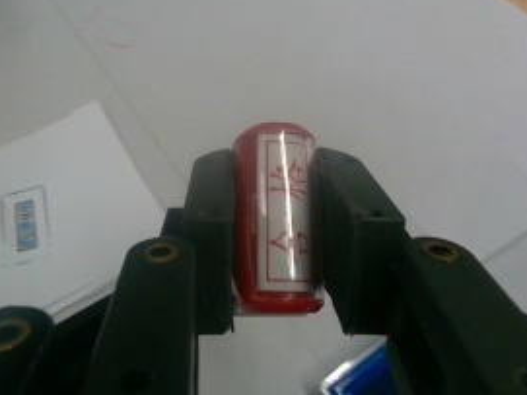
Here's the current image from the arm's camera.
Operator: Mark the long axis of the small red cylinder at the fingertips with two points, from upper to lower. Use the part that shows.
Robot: (269, 124) and (275, 312)
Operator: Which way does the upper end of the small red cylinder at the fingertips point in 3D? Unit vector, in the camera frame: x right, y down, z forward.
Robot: [-0.02, -0.95, 0.30]
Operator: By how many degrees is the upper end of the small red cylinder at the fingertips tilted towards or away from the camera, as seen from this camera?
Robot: 16° away
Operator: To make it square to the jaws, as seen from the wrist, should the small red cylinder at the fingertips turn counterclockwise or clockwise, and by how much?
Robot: 0°
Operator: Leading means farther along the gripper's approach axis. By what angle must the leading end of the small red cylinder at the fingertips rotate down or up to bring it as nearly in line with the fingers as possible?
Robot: turn it 51° down
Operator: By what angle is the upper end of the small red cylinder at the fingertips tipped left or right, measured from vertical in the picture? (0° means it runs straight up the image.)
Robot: 2° left
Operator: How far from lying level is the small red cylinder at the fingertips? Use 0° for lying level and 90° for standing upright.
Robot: 9°
